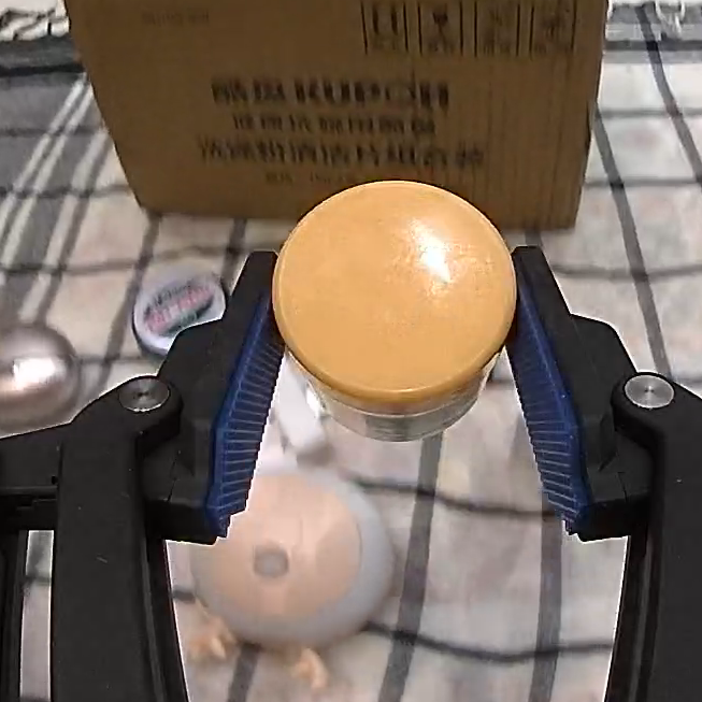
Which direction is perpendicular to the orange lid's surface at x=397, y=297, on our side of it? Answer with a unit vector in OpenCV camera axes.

(-0.06, -0.29, -0.96)

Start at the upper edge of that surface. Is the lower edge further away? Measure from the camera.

No

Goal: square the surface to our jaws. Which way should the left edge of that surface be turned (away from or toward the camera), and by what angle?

0 degrees

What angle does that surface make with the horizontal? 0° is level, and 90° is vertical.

15 degrees

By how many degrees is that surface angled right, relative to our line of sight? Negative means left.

0

